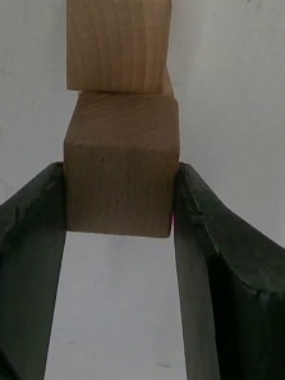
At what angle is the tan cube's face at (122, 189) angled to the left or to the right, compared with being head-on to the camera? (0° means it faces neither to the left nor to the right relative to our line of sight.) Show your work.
Normal (right, down, forward): [-0.01, 0.54, -0.84]
Result: to the left by 3 degrees
